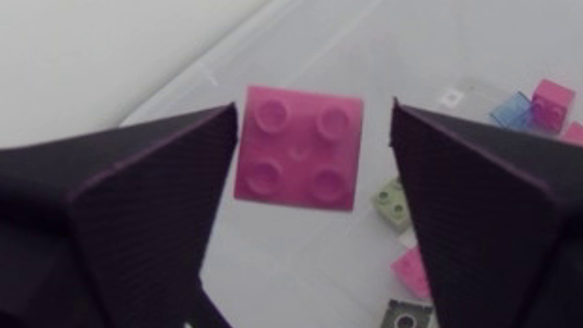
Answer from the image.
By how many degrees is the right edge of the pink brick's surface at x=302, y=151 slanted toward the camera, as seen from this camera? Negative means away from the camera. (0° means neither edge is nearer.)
1

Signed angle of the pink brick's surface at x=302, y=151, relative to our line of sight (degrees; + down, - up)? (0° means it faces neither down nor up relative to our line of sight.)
7

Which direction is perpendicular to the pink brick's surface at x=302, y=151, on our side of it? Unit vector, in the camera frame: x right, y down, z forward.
[-0.04, 0.15, -0.99]

